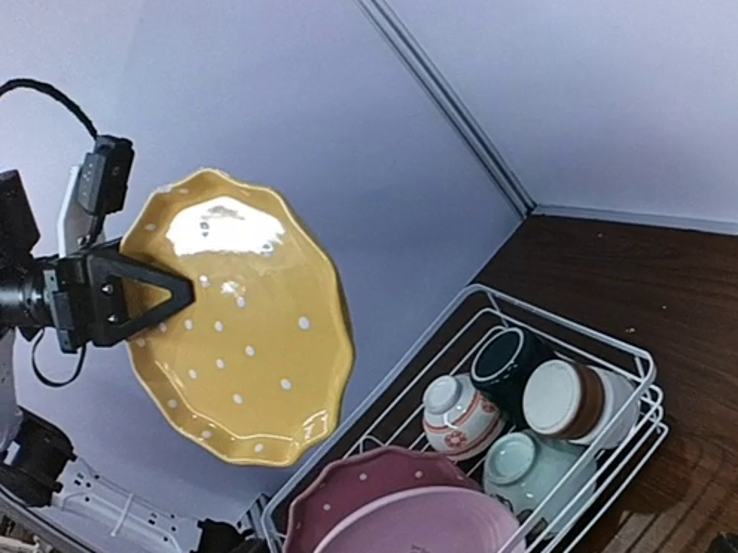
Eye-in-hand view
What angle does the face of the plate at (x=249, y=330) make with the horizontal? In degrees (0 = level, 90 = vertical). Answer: 65 degrees
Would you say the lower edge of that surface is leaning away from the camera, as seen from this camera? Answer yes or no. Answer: yes
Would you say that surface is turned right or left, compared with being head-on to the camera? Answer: left
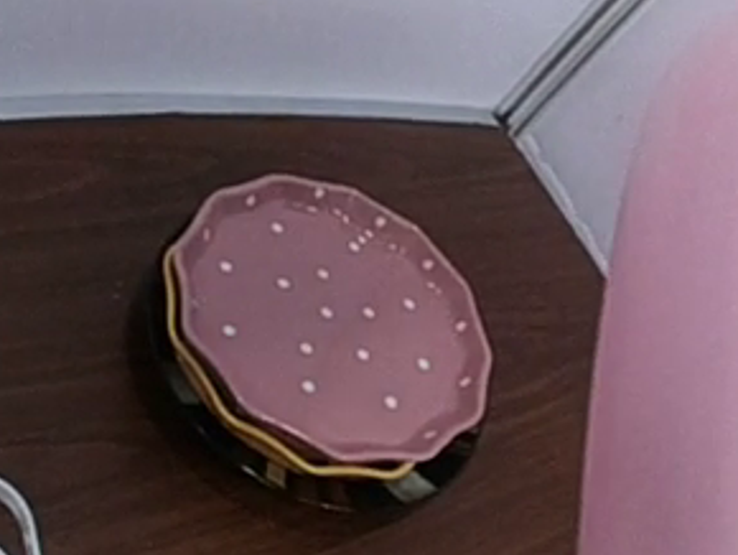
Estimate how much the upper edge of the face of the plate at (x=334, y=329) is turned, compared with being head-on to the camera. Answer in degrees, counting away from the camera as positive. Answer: 37
